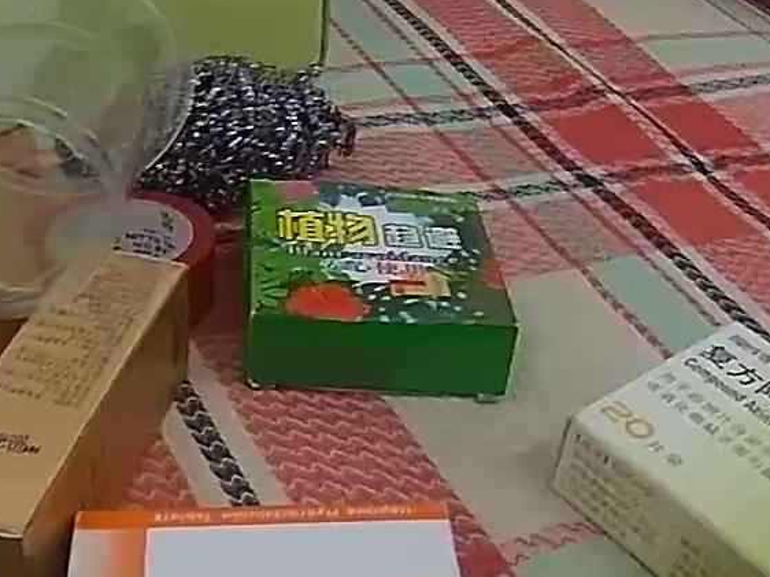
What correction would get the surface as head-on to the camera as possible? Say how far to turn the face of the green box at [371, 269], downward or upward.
Turn it downward by 57°.
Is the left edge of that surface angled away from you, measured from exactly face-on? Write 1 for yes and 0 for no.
0
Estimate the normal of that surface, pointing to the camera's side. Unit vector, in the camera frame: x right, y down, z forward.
[0.13, -0.82, -0.55]
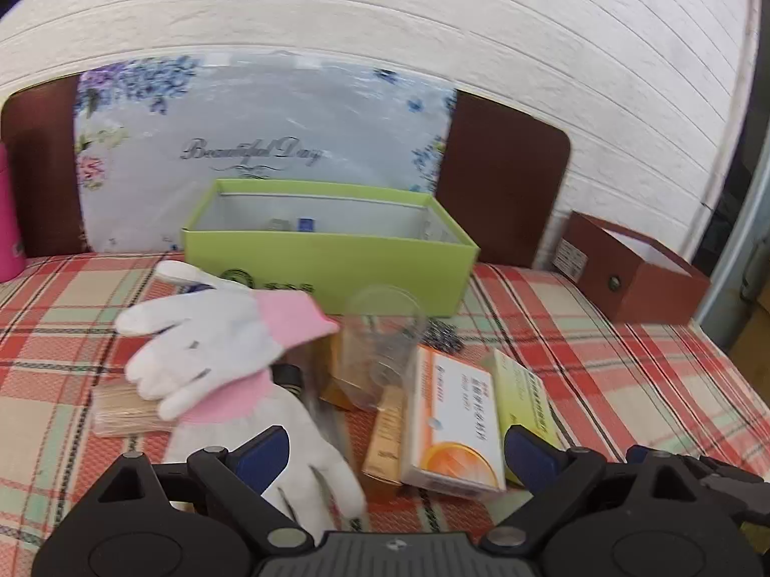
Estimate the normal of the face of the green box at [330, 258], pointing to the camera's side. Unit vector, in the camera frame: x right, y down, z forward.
[0.20, 0.57, -0.80]
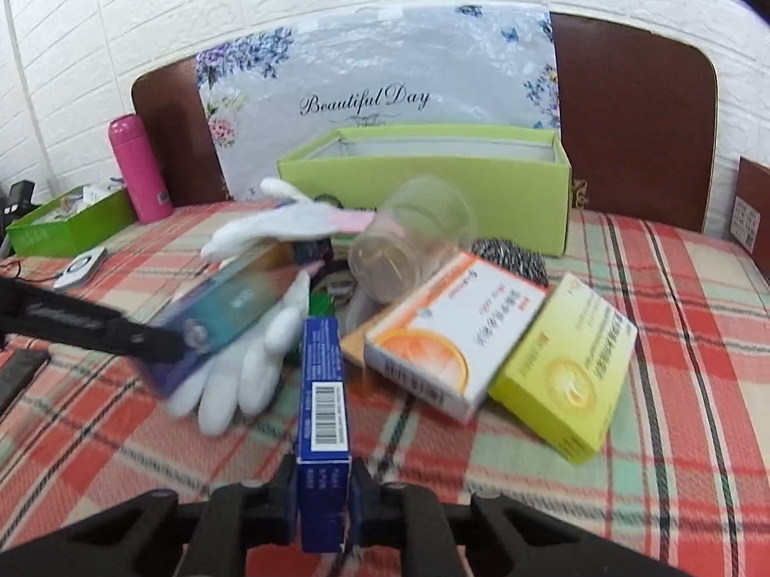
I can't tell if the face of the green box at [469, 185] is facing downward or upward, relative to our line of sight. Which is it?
Downward.
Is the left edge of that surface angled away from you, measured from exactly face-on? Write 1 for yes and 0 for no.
1
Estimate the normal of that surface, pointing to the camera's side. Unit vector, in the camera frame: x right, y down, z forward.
[-0.31, 0.55, -0.78]
